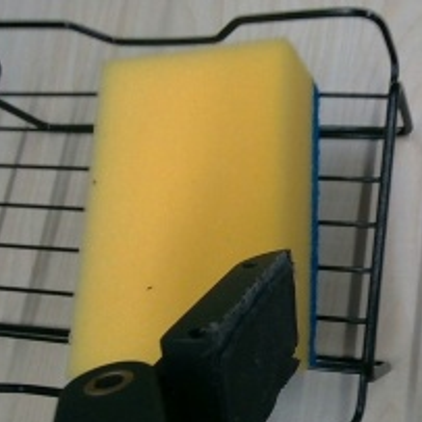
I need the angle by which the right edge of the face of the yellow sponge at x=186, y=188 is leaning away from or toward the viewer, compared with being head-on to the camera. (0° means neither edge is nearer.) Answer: 34° toward
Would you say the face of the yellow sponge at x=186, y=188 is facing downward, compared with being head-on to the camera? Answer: no
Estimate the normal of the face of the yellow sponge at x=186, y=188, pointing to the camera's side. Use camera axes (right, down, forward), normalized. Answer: (-0.50, -0.23, -0.83)
